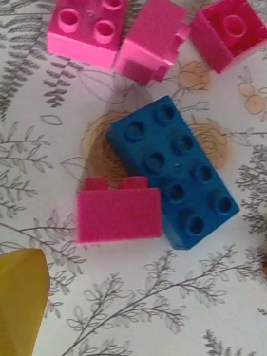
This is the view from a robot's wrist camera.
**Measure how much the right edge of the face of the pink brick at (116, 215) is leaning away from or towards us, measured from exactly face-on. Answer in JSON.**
{"direction": "away", "degrees": 9}

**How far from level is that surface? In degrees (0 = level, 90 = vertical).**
1°

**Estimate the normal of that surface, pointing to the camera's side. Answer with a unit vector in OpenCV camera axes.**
x=0.19, y=-0.16, z=-0.97

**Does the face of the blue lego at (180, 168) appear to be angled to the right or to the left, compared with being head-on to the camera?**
right

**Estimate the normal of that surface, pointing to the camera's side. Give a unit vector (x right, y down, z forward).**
x=0.18, y=-0.16, z=-0.97

